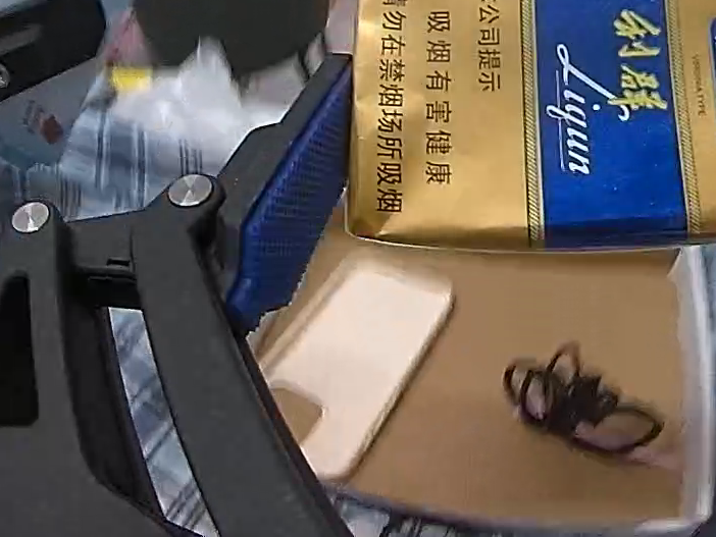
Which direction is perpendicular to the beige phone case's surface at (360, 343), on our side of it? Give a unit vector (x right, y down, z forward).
[-0.21, -0.62, -0.75]
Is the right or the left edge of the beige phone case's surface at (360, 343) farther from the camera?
left
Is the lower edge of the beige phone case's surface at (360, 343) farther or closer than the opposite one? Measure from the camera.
closer
